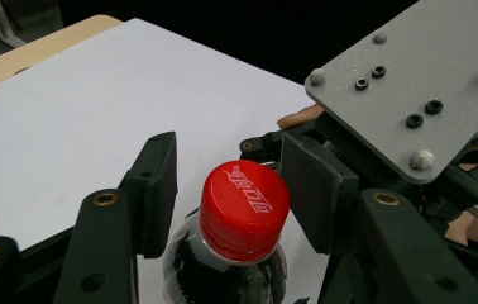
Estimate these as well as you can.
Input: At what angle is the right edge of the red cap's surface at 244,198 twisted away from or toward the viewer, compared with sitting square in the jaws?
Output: 5 degrees away from the viewer.
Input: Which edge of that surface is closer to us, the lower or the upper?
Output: The lower edge.
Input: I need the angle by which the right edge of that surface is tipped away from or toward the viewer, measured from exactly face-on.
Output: 13 degrees away from the viewer.
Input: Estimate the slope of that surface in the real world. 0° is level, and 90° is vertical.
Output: 9 degrees.
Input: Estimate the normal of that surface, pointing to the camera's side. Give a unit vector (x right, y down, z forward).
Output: [0.15, -0.74, -0.66]
